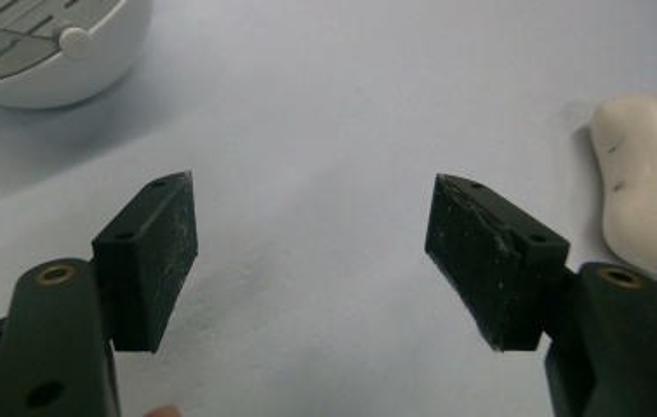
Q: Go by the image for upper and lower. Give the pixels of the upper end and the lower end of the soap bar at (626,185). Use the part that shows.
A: (613,99) and (641,273)
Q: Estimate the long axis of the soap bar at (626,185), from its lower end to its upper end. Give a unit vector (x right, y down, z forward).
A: (0.21, -0.86, 0.46)
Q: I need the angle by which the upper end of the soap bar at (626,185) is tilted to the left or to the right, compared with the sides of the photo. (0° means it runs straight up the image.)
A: 9° to the left.
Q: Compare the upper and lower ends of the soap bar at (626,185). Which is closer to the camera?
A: The lower end.
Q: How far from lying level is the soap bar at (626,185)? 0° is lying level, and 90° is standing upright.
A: 1°.
